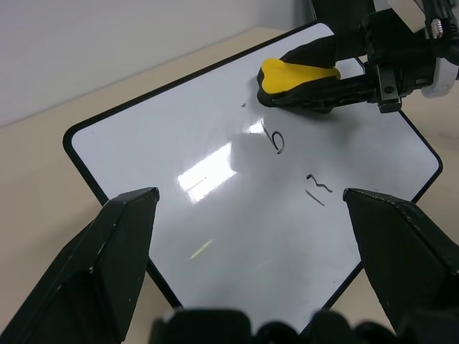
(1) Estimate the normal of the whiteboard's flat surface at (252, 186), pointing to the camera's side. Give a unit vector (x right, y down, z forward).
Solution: [0.33, -0.32, -0.89]
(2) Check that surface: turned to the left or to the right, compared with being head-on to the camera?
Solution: Right
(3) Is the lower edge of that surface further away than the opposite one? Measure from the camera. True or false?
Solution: False
